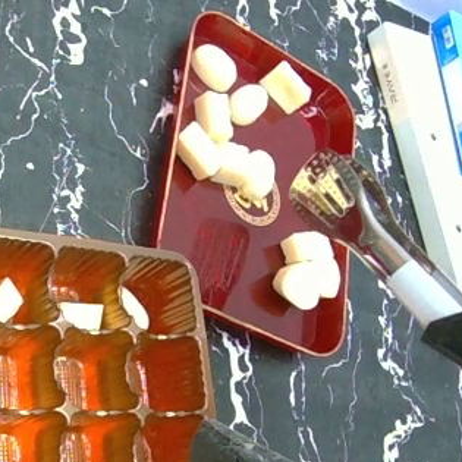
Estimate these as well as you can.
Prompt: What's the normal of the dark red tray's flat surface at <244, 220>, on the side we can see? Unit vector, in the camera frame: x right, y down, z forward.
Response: (0.66, -0.34, -0.66)

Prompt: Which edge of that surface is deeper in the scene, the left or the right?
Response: The right edge

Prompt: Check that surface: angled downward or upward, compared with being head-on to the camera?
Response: Upward

